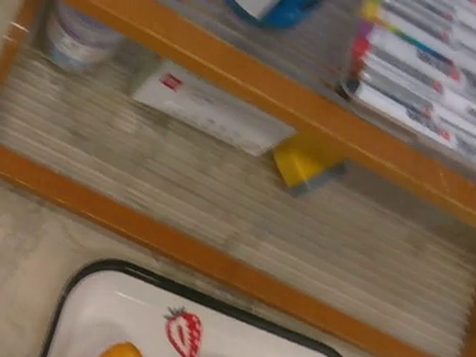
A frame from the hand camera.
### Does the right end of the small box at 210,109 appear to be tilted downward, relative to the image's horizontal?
Yep.

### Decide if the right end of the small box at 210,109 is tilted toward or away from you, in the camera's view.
Away from me.

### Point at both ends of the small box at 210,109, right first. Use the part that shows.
284,147 and 139,72

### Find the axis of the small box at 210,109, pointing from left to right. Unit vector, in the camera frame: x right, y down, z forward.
[0.76, 0.41, 0.49]

